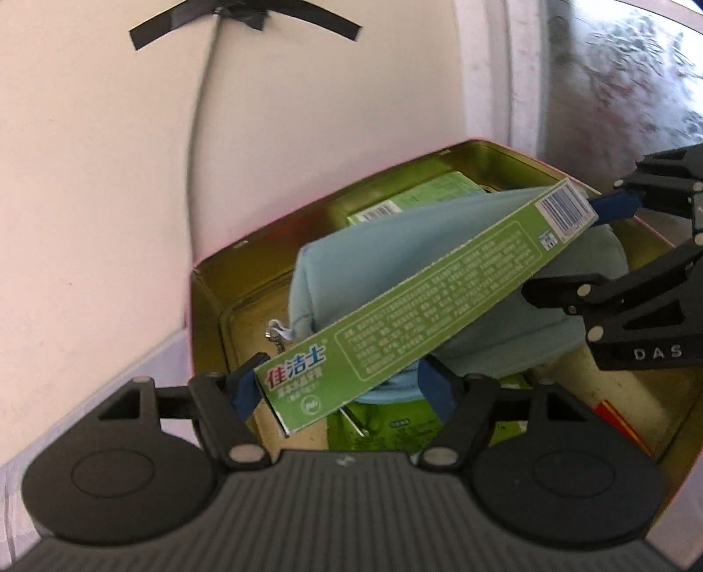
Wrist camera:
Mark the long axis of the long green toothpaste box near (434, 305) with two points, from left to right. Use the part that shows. (268, 405) and (589, 194)
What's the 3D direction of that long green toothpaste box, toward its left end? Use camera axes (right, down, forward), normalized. (-0.85, 0.52, -0.03)
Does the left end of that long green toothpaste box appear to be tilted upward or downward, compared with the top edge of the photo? Down
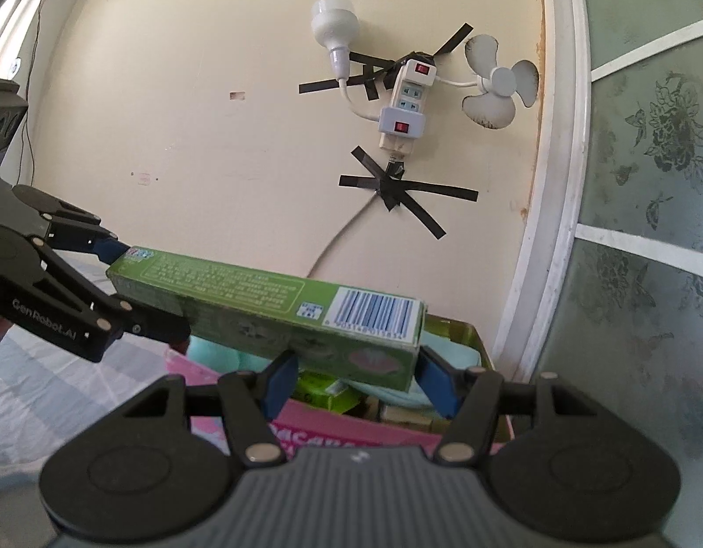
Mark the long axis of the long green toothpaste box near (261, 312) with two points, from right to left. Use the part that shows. (418, 352) and (109, 262)
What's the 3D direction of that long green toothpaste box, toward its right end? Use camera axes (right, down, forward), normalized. (0.95, 0.21, -0.23)
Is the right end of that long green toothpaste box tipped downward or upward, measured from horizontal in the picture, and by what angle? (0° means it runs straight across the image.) 16 degrees down
